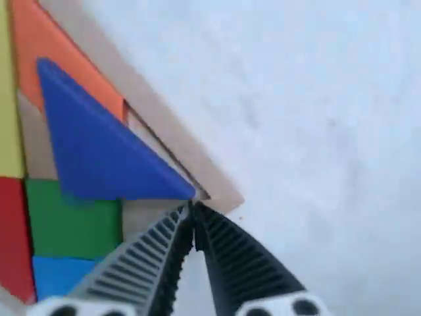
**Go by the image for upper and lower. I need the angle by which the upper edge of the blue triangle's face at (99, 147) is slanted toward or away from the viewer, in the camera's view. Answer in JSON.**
{"direction": "toward", "degrees": 20}

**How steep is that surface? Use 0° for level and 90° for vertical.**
1°

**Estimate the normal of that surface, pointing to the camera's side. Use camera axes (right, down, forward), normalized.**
(-0.03, 0.35, -0.94)

